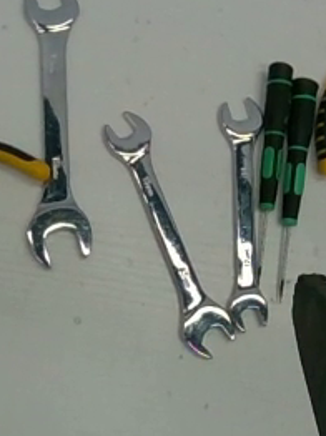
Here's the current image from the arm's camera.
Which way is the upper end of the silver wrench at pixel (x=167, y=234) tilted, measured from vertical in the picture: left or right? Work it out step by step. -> Ends: upper (x=119, y=114); lower (x=215, y=356)
Result: left
